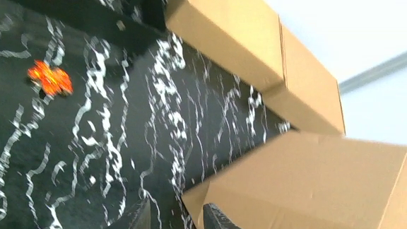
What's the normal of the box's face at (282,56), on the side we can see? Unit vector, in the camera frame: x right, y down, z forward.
x=0.66, y=-0.39, z=-0.64

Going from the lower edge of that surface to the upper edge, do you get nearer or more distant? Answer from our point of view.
More distant

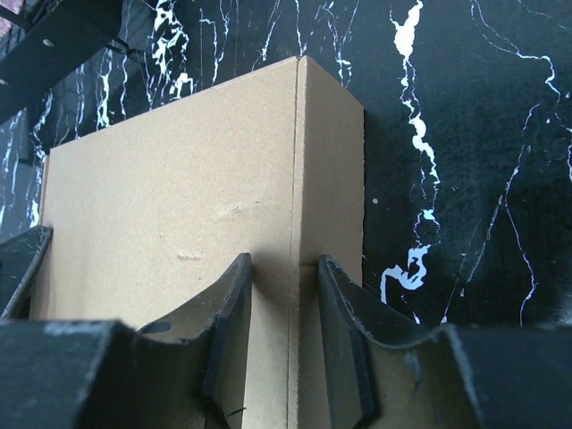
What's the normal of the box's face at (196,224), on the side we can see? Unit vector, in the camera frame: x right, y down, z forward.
x=-0.58, y=-0.11, z=-0.81

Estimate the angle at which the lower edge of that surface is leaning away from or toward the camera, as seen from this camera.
8° toward the camera

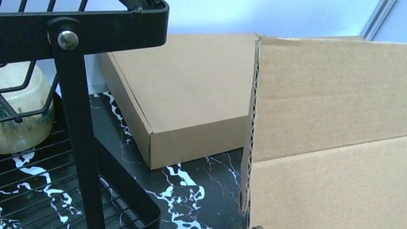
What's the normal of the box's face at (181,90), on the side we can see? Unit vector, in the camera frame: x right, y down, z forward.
x=0.18, y=-0.72, z=-0.67

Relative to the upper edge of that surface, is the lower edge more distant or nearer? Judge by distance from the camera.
Nearer

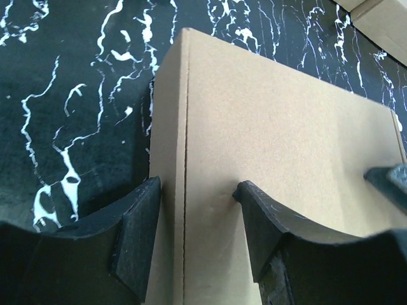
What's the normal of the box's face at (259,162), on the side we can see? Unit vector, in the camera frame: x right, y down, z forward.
x=0.46, y=-0.23, z=-0.86

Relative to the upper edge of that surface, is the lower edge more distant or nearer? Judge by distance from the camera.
Nearer

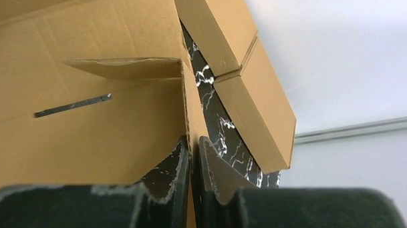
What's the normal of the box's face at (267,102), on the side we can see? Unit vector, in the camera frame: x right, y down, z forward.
x=0.80, y=-0.20, z=-0.57

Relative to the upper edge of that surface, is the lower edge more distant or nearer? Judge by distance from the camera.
Nearer

